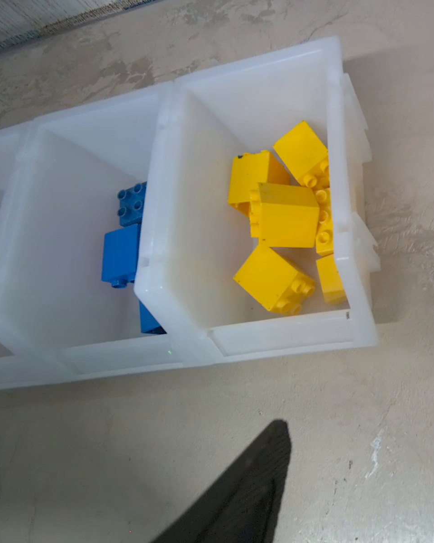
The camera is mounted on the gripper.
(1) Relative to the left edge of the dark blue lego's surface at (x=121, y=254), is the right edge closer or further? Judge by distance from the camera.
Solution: closer
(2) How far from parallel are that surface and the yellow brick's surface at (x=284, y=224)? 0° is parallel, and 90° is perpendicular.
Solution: 57°
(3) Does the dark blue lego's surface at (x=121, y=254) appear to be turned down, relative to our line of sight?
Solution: no
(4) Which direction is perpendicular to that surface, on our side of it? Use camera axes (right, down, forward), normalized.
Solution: x=-0.63, y=-0.24, z=-0.74
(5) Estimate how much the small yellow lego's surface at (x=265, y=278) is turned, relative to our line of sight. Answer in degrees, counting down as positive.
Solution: -15
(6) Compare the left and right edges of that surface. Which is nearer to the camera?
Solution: the right edge
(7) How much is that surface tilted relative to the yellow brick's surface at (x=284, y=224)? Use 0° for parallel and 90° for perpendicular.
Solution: 56°
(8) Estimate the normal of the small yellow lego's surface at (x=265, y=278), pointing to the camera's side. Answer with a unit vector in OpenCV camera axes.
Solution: x=-0.61, y=-0.23, z=-0.76
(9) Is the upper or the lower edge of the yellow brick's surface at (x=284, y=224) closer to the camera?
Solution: the upper edge
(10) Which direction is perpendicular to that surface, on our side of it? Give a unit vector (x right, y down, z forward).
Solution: x=-0.03, y=0.49, z=-0.87
